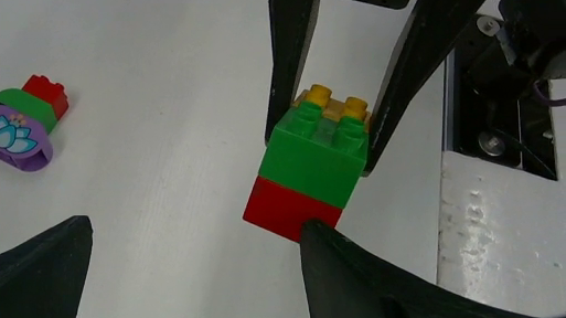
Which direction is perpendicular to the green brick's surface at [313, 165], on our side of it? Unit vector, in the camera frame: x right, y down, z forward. x=-0.15, y=0.31, z=-0.94
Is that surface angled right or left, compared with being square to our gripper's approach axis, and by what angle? 20° left
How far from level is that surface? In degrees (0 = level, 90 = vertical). 50°
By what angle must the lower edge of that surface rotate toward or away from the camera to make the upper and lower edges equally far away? turn it 19° toward the camera
